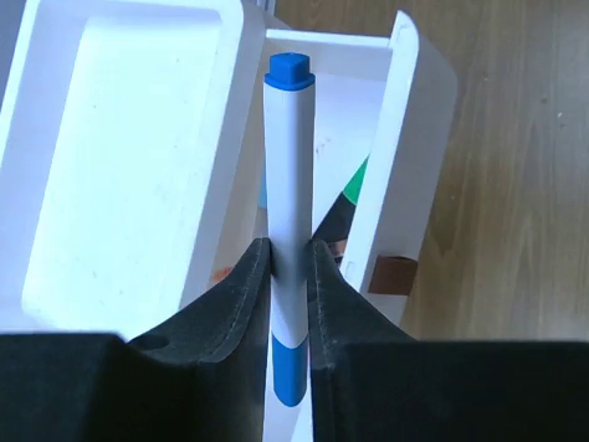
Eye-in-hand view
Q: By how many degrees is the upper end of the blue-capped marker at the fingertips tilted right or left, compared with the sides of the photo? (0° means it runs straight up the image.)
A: 0 degrees.
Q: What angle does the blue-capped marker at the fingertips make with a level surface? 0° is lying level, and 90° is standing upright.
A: 26 degrees.
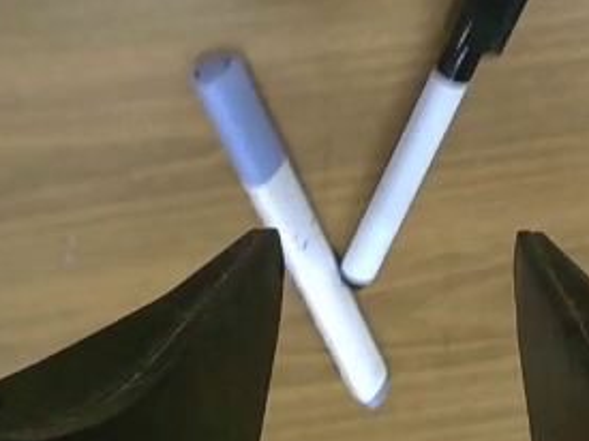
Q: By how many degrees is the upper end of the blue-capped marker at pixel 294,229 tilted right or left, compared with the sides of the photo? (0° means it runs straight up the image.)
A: 27 degrees left.
